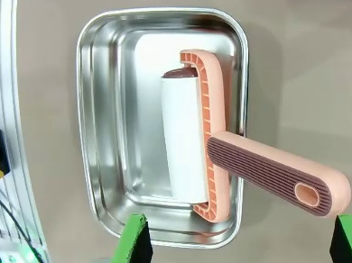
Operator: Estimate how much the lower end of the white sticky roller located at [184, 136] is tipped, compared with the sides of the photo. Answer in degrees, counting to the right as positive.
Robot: 4
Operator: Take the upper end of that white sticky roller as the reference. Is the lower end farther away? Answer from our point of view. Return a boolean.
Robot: True
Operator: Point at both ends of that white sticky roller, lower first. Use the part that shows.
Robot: [189, 204] and [180, 68]
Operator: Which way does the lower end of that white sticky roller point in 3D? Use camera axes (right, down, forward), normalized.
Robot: [0.07, 0.97, 0.22]
